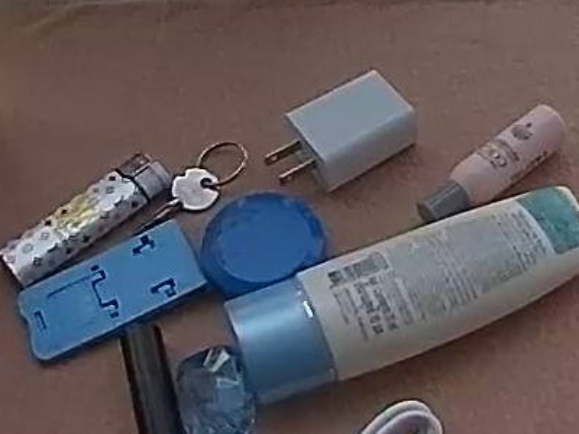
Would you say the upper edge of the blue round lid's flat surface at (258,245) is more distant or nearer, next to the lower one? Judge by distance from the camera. More distant
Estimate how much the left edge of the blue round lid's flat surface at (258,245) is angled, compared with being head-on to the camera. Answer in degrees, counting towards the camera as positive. -11
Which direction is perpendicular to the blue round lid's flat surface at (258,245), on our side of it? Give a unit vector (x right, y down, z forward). x=-0.14, y=-0.56, z=-0.82
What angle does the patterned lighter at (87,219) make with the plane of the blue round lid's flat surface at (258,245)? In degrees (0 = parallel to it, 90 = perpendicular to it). 0°
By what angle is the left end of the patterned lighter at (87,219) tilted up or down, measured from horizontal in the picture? Down by 34°
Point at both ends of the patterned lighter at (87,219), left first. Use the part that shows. (9,272) and (166,165)
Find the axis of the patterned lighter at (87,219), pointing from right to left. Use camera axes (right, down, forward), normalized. x=-0.76, y=0.59, z=-0.28
